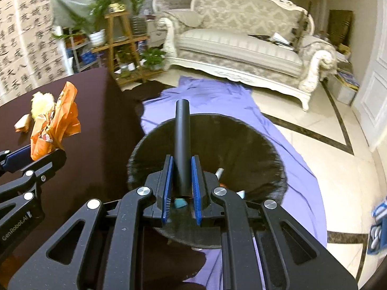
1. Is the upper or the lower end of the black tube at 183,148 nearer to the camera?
the lower end
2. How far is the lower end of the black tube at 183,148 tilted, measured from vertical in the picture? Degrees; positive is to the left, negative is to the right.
-2
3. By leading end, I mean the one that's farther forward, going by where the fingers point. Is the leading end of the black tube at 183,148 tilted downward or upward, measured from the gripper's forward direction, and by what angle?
35° upward
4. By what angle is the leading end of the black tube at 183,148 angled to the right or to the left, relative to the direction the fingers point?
2° to the left
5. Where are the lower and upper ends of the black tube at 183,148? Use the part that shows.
184,196 and 181,99
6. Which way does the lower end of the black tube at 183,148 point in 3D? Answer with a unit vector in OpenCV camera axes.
[0.06, 0.85, -0.53]
